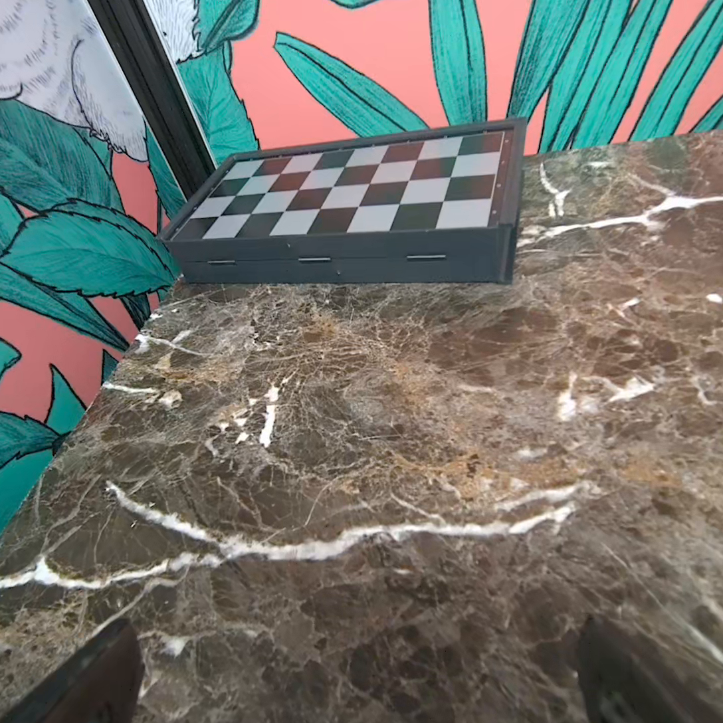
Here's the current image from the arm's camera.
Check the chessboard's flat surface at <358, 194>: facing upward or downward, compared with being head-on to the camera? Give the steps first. Normal (right, down, forward): (-0.22, -0.68, -0.70)
Result: Up
